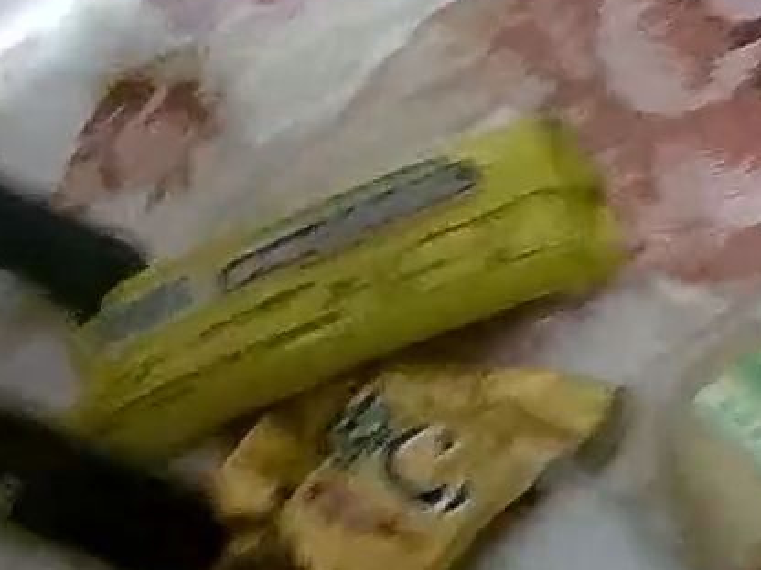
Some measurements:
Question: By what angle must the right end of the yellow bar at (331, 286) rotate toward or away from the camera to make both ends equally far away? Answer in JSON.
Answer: {"turn": "away", "degrees": 6}

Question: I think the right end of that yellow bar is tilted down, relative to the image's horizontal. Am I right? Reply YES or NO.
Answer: NO

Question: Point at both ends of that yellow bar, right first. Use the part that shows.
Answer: (603, 181) and (68, 407)

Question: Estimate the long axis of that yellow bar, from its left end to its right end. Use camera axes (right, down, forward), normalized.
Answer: (0.93, -0.37, -0.07)

